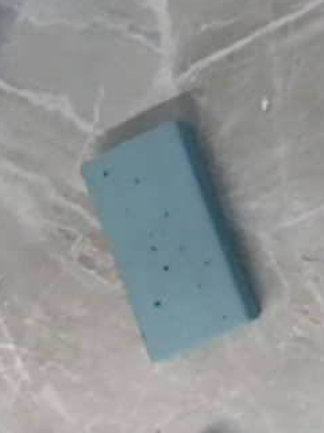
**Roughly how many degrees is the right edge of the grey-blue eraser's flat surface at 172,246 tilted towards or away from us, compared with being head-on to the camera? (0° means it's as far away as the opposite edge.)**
20° towards us

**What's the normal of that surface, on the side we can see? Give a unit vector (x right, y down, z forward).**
[-0.35, 0.00, -0.94]

